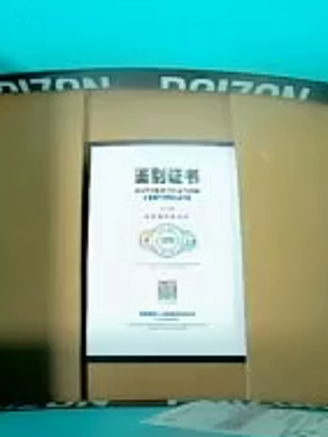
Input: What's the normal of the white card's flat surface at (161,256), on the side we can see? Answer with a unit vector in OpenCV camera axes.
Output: [0.01, -0.29, -0.96]
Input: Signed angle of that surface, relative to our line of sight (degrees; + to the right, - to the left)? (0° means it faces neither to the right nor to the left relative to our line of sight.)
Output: 1
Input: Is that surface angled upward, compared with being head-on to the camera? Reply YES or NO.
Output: YES
